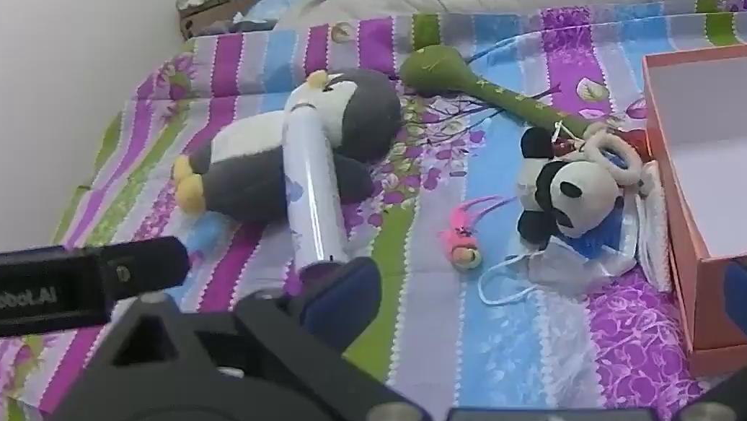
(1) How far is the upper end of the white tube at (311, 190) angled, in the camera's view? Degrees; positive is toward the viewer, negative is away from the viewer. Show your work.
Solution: Ends: upper (305, 102); lower (322, 278)
Axis, lower to upper (right, down, forward): (-0.15, -0.83, 0.53)
Result: -36
